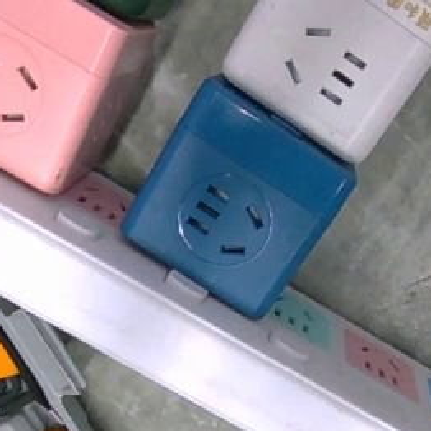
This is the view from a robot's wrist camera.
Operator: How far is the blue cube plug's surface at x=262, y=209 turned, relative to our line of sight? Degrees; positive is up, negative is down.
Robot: -11
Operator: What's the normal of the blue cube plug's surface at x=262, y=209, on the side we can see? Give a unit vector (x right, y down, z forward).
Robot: [-0.12, 0.20, -0.97]
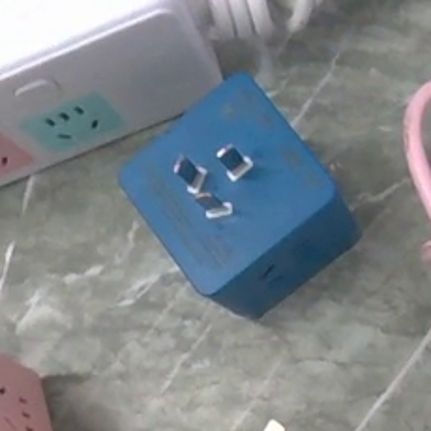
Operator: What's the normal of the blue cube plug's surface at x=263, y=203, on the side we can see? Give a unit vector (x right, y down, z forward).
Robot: [-0.28, -0.26, -0.92]
